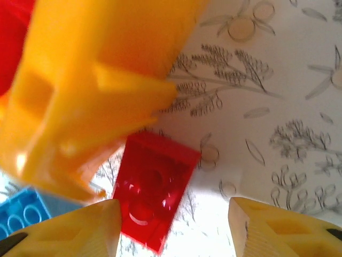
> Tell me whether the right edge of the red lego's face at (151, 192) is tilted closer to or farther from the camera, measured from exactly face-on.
Closer to the camera
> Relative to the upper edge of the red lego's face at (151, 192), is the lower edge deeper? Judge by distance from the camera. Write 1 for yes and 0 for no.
1
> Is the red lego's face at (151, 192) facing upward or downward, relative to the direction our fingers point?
Upward
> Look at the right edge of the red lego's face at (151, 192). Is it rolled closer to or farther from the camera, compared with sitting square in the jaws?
Closer to the camera
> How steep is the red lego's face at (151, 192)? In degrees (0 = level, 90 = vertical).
2°
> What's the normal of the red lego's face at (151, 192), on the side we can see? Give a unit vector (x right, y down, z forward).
(-0.28, 0.10, -0.96)
